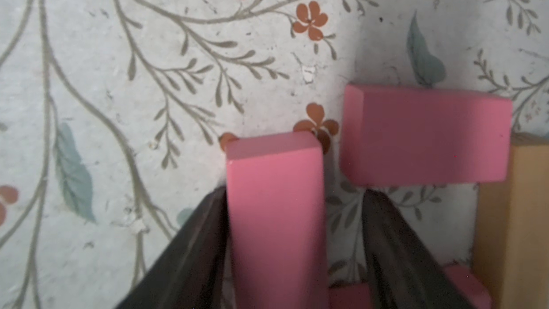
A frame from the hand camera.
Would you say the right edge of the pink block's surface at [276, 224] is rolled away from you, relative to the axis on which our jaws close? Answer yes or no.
Yes.
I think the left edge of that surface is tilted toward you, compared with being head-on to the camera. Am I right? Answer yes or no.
Yes.
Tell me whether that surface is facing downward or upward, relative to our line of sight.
Downward.
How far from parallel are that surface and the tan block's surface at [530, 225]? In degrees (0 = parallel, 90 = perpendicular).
3 degrees.
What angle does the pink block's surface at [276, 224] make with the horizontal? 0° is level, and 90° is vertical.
4 degrees.
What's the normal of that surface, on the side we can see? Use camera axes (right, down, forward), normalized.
x=0.11, y=0.34, z=-0.93
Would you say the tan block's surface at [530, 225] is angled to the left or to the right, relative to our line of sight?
To the right.
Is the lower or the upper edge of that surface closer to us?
The upper edge.
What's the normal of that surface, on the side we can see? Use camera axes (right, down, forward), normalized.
x=0.15, y=0.37, z=-0.91
